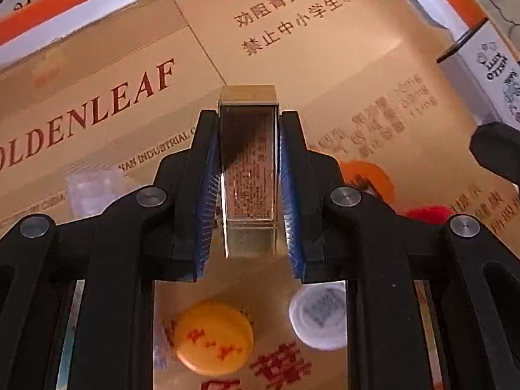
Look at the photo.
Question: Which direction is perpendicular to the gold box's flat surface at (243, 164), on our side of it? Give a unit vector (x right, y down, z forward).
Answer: [0.00, 0.40, -0.92]

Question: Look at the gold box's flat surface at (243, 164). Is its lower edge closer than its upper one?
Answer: no

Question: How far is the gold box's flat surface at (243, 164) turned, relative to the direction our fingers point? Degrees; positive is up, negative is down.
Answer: 17

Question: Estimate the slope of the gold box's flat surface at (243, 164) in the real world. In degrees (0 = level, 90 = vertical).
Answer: 28 degrees

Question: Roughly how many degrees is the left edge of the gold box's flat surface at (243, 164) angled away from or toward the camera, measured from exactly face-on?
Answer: 3 degrees away

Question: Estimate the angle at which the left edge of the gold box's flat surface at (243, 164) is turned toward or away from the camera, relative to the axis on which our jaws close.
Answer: 2 degrees away

